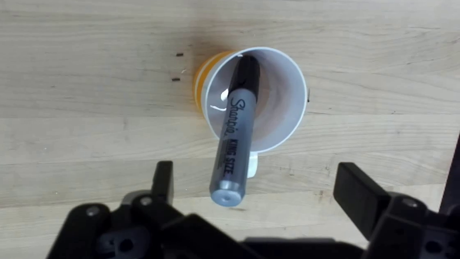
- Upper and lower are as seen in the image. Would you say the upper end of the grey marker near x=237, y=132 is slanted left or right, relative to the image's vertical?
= right
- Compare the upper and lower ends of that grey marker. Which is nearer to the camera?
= the lower end
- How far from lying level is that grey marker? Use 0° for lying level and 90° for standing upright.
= 51 deg
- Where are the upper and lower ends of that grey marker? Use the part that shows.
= x=249, y=56 and x=225, y=206
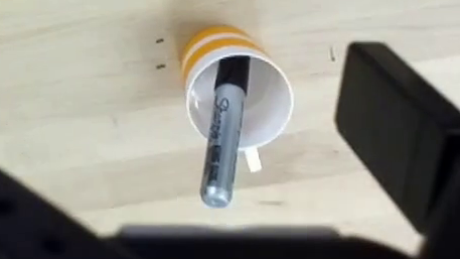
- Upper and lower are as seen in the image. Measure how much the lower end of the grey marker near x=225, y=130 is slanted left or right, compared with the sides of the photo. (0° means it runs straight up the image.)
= left by 9 deg
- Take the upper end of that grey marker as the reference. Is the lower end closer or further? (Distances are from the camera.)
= closer
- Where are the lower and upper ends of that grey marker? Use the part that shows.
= x=213, y=207 and x=236, y=55
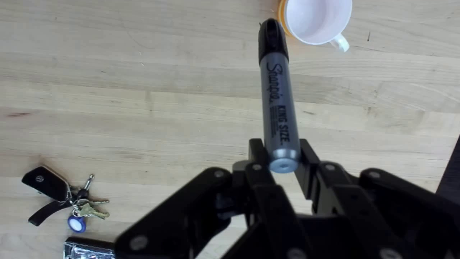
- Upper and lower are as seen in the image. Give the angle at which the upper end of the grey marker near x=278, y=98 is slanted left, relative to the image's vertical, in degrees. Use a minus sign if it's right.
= 5
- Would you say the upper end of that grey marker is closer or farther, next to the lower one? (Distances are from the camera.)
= farther
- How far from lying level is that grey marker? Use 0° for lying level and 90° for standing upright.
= 56 deg
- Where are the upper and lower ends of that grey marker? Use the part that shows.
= x=271, y=18 and x=284, y=172
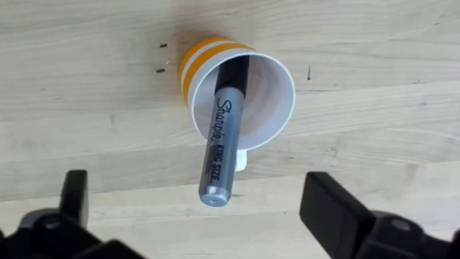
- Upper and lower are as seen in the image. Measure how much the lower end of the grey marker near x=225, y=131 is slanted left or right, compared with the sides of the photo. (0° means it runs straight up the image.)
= left by 9 deg
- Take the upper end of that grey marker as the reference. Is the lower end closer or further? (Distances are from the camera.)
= closer
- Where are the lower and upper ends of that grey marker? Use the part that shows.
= x=213, y=206 and x=237, y=55
